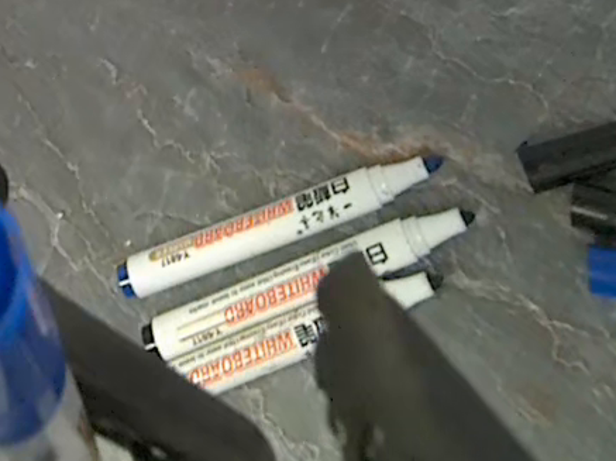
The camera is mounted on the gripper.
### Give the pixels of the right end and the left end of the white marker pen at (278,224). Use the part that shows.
(443,161) and (118,285)

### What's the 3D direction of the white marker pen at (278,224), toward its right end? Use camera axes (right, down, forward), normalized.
[0.92, -0.36, -0.16]

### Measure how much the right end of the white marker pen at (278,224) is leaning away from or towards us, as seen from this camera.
11 deg towards us

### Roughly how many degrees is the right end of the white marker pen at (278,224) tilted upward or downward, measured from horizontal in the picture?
21 deg upward

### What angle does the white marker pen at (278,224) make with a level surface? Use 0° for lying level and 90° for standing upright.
1 deg

